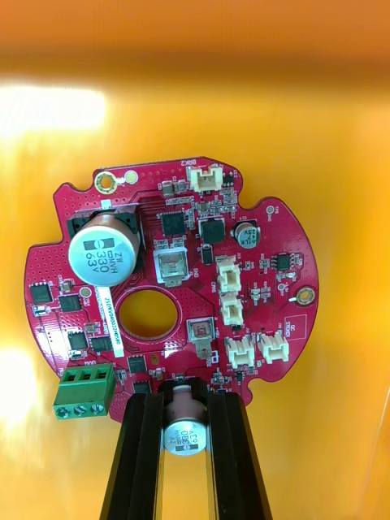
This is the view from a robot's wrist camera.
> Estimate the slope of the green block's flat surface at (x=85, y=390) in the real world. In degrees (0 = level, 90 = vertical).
77 degrees
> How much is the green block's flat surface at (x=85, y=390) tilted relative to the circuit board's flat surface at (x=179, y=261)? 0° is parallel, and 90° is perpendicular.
75 degrees
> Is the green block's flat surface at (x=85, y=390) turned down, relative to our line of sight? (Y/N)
N
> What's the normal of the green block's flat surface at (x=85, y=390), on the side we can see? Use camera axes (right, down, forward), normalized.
x=-0.03, y=-0.83, z=-0.56
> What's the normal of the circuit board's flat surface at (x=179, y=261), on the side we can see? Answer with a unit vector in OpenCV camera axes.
x=0.10, y=0.31, z=-0.94
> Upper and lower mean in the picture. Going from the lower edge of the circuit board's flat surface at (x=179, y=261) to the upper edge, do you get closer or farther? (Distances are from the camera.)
Closer
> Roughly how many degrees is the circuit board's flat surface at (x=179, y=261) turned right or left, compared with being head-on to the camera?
Right by 3 degrees
